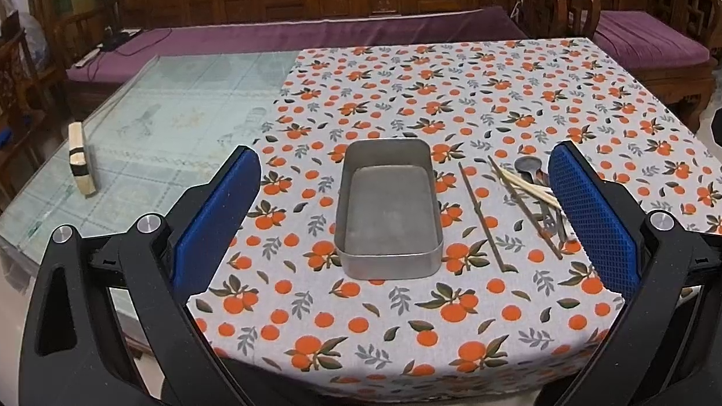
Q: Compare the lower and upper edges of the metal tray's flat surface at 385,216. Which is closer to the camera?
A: Lower
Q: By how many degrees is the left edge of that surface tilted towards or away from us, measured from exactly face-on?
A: Away by 4°
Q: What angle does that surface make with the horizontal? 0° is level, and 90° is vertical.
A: 1°
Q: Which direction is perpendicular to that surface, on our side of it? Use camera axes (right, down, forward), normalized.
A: (-0.10, -0.66, -0.75)
